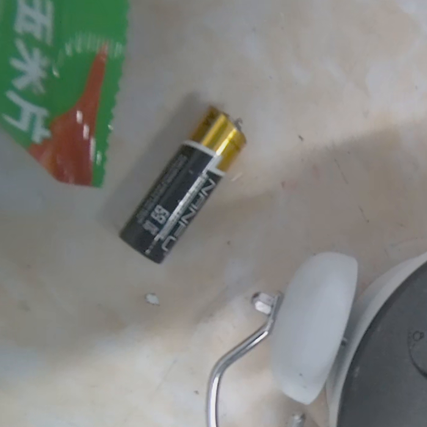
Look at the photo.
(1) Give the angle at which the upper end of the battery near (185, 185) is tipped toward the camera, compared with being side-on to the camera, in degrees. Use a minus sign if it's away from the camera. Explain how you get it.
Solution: Ends: upper (231, 117); lower (139, 252)
Axis, lower to upper (right, down, forward): x=0.60, y=-0.80, z=0.02
Result: -2
